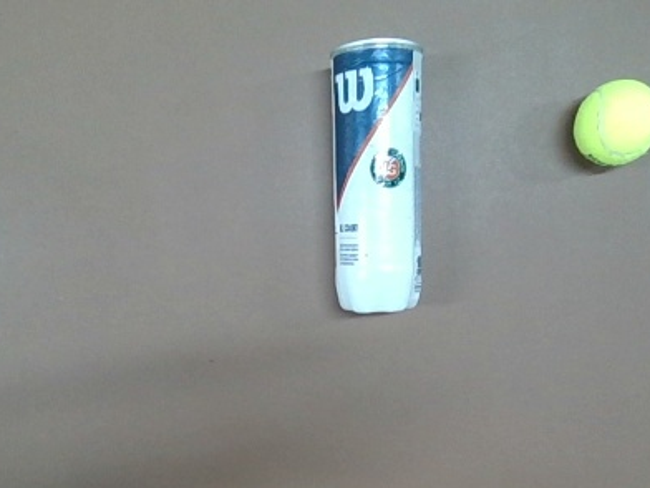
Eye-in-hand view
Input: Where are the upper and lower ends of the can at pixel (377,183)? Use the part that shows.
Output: (372,39) and (381,312)
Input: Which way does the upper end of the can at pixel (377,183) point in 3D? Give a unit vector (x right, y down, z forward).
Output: x=-0.05, y=-1.00, z=-0.01
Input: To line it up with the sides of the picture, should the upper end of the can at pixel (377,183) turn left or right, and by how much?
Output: turn it right by 2°
